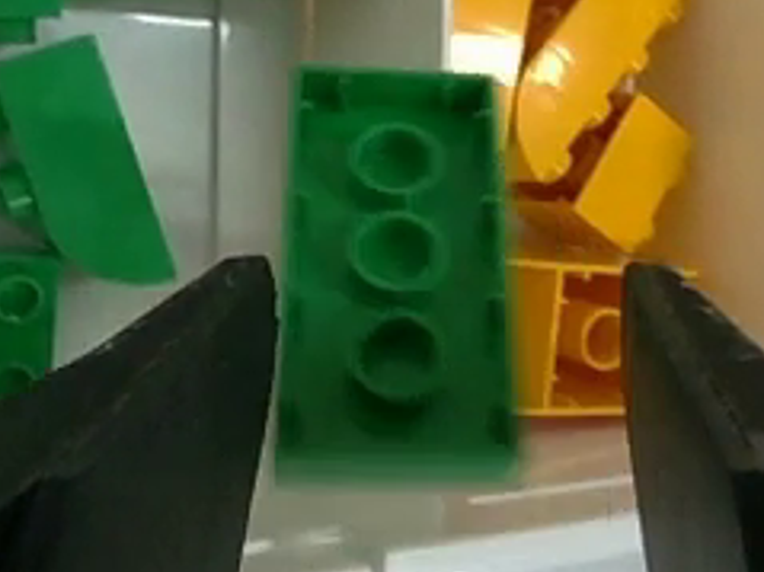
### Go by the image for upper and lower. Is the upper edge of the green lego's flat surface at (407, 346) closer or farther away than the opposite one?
Farther away.

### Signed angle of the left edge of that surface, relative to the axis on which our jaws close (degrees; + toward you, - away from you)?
6

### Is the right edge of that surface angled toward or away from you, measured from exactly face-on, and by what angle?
1 degree away from me.

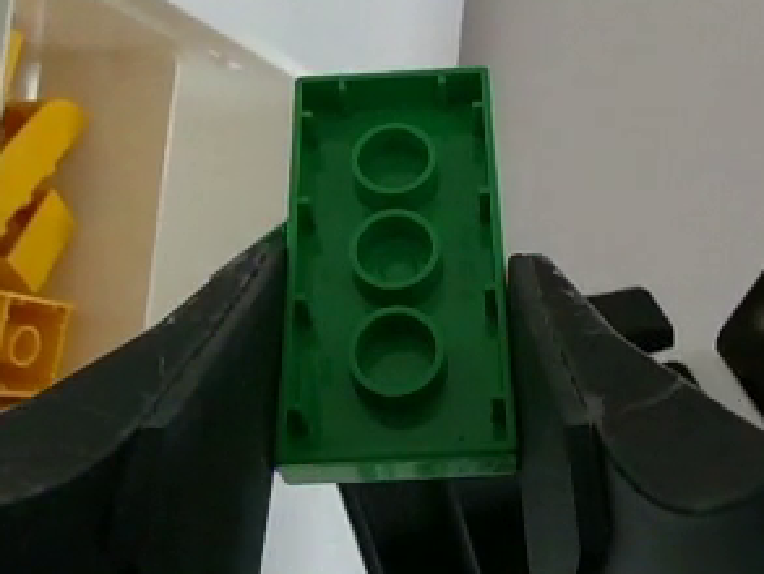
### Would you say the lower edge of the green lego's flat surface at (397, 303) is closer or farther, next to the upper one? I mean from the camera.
Closer.

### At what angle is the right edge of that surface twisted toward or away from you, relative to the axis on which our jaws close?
3 degrees toward me.

